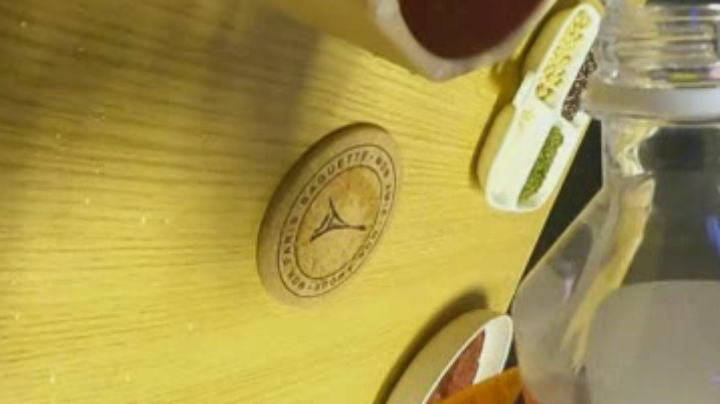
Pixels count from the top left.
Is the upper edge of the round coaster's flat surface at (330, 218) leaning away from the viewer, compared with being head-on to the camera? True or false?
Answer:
false
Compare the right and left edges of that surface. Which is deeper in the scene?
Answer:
right
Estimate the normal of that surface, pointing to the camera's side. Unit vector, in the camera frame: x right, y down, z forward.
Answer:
x=0.75, y=0.30, z=-0.59
